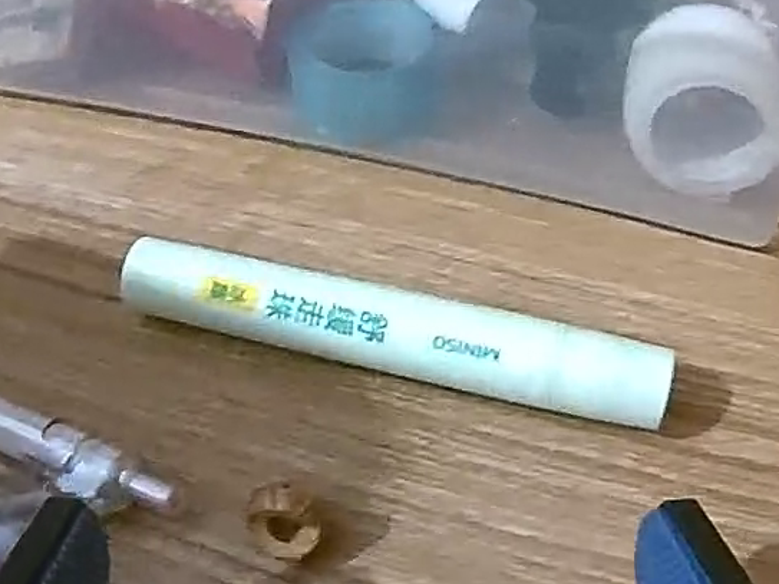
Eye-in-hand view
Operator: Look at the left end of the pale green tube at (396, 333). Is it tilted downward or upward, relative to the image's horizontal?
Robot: upward
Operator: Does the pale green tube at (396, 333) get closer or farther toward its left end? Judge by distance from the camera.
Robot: farther
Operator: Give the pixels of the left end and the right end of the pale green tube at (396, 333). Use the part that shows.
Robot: (121, 265) and (670, 398)
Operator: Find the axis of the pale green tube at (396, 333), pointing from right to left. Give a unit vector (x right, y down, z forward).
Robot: x=-0.95, y=-0.22, z=0.20
